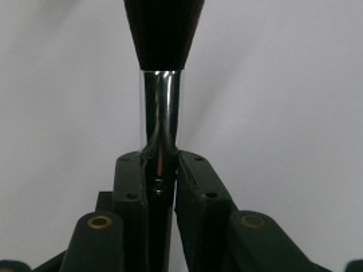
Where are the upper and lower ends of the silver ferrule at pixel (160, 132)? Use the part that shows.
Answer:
(159, 71) and (161, 191)
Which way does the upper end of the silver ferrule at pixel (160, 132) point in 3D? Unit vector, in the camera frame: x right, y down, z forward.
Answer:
x=0.01, y=-0.91, z=-0.42
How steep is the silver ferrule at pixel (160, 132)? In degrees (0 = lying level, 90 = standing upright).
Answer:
36 degrees.
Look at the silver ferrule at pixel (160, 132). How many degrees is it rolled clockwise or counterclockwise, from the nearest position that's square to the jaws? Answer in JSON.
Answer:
{"direction": "CCW", "degrees": 4}
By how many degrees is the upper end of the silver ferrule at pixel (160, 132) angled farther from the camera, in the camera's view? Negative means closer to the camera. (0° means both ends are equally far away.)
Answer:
-25
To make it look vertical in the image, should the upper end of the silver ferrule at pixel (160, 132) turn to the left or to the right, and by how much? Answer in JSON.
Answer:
{"turn": "right", "degrees": 1}
